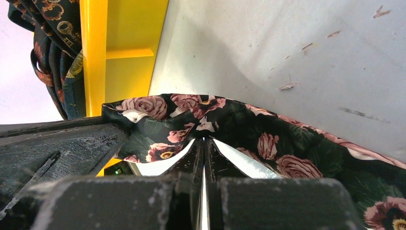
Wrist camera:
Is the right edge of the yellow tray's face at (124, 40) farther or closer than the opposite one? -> farther
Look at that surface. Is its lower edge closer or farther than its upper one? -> farther
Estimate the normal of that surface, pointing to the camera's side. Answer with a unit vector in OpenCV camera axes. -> x=0.71, y=0.64, z=-0.30
